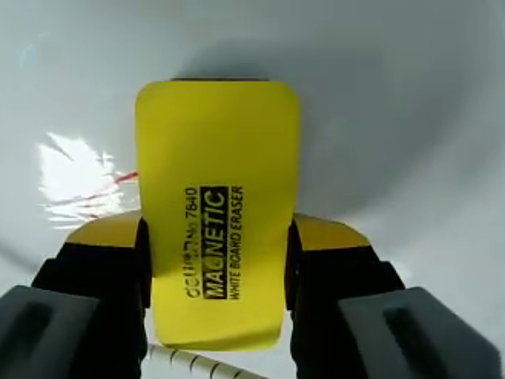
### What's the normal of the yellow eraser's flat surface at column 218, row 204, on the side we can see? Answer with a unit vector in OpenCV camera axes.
(0.09, 0.34, -0.93)

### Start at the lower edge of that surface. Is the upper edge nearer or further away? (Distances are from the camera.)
Nearer.

